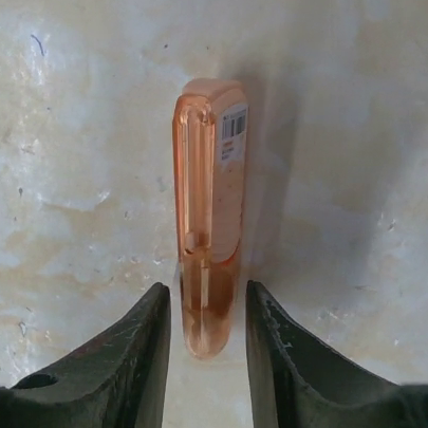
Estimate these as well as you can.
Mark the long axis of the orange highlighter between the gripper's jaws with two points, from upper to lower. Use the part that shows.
(212, 78) and (209, 358)
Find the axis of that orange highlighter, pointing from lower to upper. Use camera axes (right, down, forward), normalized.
(0.01, -0.88, -0.47)
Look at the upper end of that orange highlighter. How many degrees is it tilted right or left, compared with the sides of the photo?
0°
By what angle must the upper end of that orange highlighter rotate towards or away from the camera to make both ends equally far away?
Turn it away from the camera by 32°
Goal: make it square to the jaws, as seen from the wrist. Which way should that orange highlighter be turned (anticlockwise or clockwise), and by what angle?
0°
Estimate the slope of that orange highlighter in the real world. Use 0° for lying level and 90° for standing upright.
8°
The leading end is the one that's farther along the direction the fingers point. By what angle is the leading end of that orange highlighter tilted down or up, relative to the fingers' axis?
Up by 70°
